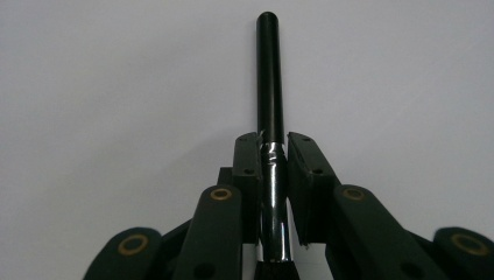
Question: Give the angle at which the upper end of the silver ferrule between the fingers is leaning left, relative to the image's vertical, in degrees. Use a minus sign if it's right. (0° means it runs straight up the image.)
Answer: 0

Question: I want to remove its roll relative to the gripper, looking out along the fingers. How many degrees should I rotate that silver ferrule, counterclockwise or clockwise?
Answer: turn it counterclockwise by 3°

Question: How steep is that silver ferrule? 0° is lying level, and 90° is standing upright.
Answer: 2°

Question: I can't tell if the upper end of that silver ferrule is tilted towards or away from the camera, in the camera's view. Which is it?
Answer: away

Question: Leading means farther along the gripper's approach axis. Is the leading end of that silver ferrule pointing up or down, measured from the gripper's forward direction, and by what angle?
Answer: up by 52°

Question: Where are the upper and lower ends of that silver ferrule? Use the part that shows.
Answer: [275, 142] and [274, 262]

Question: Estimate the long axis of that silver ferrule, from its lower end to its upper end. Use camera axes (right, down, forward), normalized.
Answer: [0.05, -0.93, 0.36]

